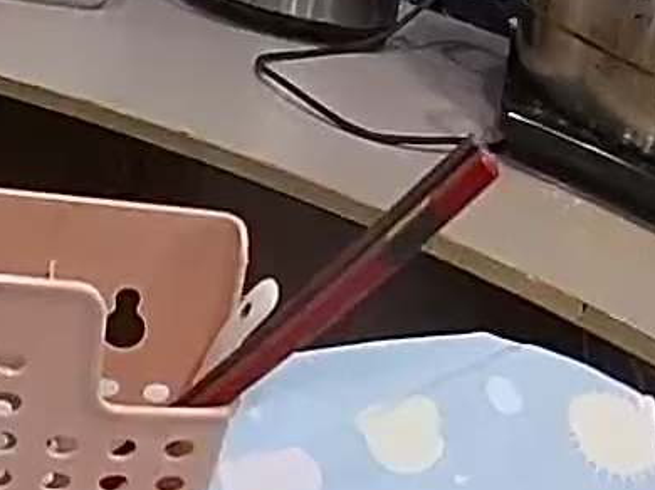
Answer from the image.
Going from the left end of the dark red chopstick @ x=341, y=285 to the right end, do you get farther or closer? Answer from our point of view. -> Closer.
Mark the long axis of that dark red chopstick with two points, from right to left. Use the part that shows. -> x=489, y=149 and x=185, y=416
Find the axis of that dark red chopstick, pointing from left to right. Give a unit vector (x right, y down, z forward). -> x=0.68, y=-0.59, z=-0.43
